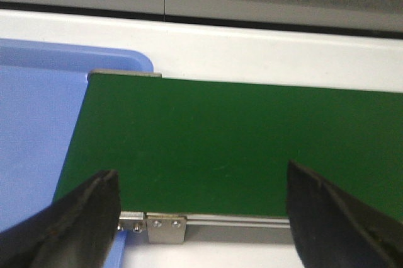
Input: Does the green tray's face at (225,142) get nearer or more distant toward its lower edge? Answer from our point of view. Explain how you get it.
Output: Normal (right, down, forward): x=0.08, y=-0.54, z=-0.84
Result: nearer
